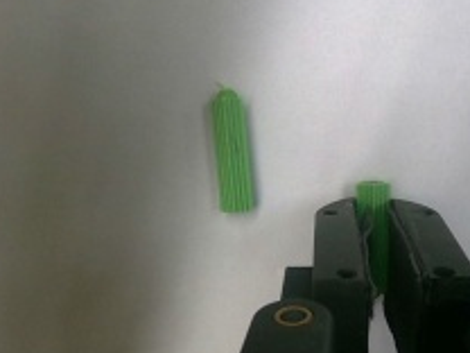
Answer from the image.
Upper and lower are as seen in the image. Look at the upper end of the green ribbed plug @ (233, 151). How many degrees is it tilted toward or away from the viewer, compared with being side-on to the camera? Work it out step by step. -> Ends: upper (227, 89); lower (238, 212)
Axis, lower to upper (right, down, forward): x=-0.08, y=-0.99, z=-0.08
Result: 2 degrees toward
